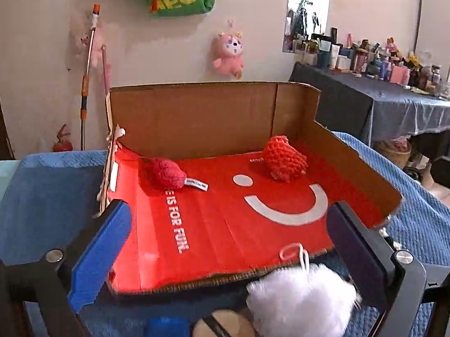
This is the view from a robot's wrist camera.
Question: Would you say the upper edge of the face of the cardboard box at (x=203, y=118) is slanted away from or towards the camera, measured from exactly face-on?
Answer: Towards.

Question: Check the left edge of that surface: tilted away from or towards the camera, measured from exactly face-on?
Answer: Towards.

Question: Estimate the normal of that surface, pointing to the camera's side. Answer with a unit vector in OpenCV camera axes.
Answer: [0.30, 0.54, -0.79]

